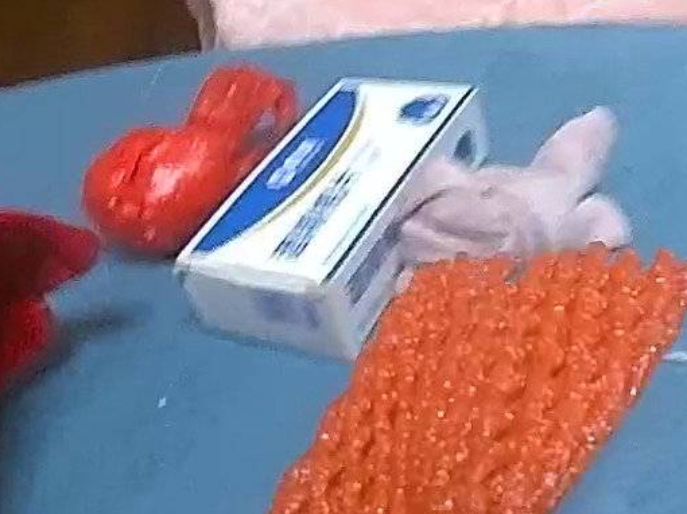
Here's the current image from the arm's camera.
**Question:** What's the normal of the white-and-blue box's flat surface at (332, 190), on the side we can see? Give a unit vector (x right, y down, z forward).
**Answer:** [-0.25, -0.74, -0.62]

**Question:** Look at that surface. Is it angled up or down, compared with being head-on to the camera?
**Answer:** up

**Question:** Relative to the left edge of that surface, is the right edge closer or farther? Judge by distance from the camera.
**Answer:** closer

